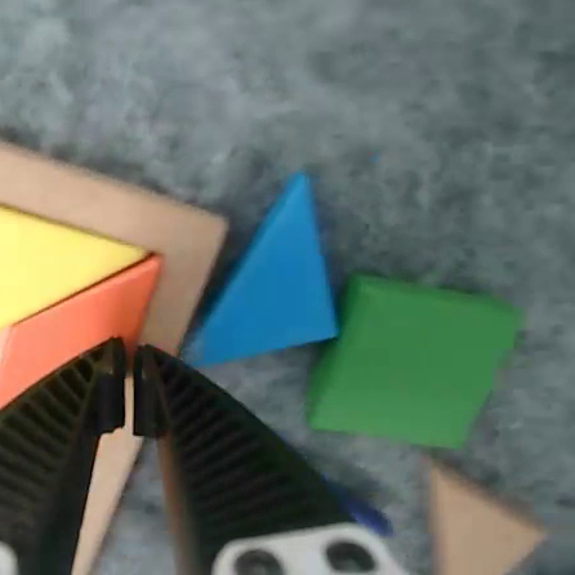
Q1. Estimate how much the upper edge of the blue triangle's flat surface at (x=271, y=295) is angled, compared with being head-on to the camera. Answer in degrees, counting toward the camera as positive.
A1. 23

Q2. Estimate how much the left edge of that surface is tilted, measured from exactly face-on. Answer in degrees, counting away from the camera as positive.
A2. -8

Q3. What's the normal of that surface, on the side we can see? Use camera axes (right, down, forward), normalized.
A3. (0.15, 0.37, -0.92)

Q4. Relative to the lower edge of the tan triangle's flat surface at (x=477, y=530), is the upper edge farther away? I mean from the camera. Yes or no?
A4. No.

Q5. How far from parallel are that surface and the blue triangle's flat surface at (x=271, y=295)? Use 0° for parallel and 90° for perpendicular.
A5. 2°.

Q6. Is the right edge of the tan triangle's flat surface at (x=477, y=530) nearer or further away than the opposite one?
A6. Further away.

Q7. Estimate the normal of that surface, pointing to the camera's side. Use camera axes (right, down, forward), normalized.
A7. (0.17, 0.33, -0.93)

